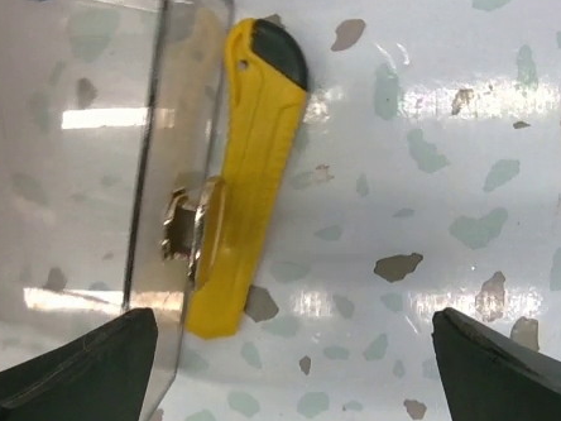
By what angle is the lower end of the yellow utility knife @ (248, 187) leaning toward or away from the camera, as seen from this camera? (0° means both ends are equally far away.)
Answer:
away from the camera by 15 degrees
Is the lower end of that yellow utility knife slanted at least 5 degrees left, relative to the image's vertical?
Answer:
yes
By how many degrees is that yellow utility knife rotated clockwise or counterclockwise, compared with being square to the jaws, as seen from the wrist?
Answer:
clockwise by 17 degrees
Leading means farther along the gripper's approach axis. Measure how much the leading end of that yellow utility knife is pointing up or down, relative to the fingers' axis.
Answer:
up by 60 degrees
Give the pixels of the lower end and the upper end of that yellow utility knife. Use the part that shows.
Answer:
(212, 339) and (286, 26)
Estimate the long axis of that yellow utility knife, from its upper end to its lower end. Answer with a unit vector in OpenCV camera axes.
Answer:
(-0.25, 0.93, 0.26)
